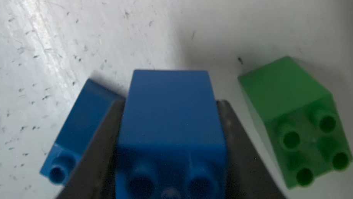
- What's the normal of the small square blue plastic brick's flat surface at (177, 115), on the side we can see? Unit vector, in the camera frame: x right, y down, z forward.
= x=0.00, y=-0.83, z=-0.56
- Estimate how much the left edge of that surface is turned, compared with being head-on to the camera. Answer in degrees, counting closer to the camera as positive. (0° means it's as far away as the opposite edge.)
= 0
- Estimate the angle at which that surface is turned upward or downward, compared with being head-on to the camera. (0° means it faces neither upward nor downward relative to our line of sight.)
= upward by 54°
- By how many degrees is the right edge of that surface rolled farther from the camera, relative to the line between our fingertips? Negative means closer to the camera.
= -1
